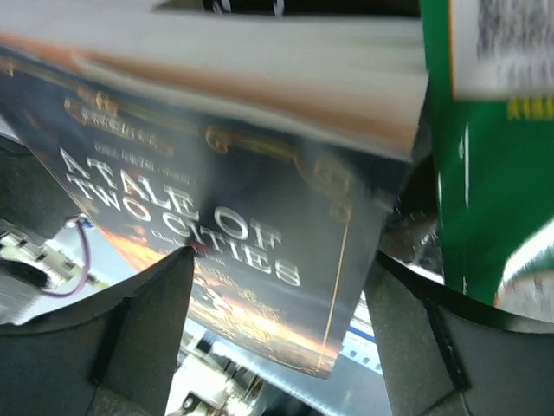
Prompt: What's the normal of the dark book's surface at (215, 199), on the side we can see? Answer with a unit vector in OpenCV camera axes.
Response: [-0.41, 0.72, -0.57]

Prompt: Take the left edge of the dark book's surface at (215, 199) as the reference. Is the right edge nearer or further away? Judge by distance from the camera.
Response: nearer

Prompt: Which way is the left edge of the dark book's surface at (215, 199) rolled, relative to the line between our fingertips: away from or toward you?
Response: away from me

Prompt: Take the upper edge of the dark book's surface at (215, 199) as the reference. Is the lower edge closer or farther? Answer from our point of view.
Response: farther

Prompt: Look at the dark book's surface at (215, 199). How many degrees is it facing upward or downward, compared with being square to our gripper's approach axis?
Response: downward by 2°

